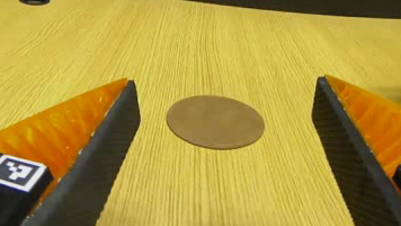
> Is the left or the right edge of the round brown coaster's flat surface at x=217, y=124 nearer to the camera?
Left
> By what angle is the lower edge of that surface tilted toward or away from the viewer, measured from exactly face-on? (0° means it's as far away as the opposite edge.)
Toward by 50°
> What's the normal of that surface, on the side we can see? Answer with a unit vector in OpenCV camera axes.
[0.15, -0.77, -0.62]
